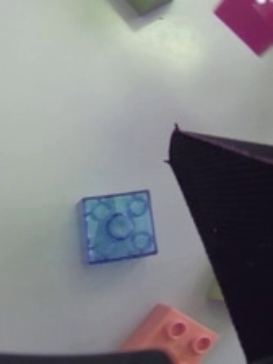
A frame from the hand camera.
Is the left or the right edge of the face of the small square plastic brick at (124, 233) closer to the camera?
left
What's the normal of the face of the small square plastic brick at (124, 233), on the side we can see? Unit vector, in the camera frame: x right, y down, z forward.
x=0.26, y=-0.20, z=-0.94
